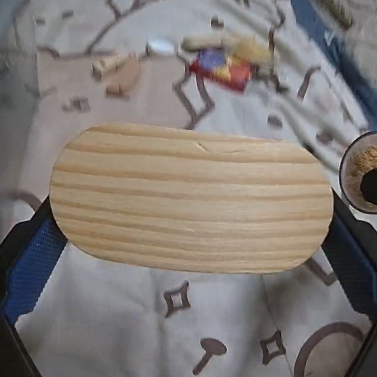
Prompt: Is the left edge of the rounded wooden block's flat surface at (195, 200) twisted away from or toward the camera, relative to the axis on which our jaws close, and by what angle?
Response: Away from the camera by 1 deg

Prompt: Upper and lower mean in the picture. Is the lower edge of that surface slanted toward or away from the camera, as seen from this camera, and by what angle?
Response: Away from the camera by 7 deg

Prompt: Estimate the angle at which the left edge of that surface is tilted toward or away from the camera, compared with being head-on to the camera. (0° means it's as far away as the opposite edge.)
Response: Toward the camera by 1 deg

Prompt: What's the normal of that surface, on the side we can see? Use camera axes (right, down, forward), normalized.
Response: (0.00, 0.09, -1.00)

